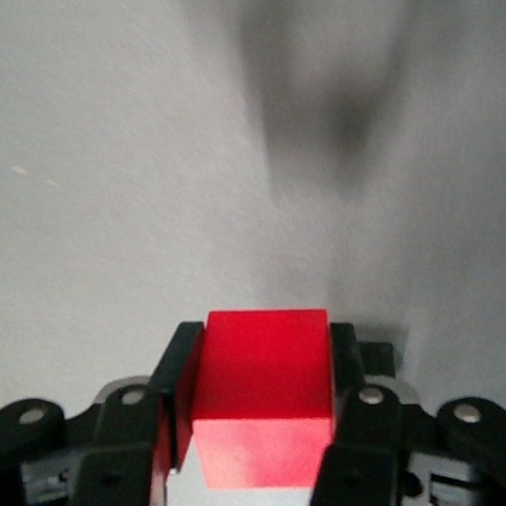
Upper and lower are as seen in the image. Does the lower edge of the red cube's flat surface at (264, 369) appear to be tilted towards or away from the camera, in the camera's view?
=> Towards
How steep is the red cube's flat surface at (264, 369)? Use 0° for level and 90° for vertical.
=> 87°
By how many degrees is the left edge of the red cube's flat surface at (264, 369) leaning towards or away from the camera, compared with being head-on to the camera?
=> 3° away
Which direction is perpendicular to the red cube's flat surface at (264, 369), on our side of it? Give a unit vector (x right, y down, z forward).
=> [-0.06, -0.76, -0.64]
